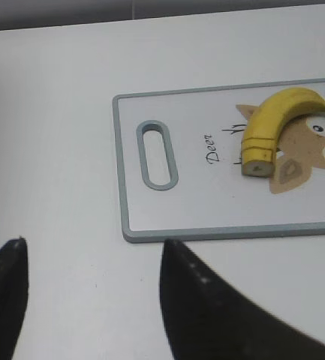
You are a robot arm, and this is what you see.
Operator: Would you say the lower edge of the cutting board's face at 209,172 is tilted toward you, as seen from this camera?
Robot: yes
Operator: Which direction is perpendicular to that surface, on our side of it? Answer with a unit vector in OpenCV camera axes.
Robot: (0.06, -0.61, -0.79)
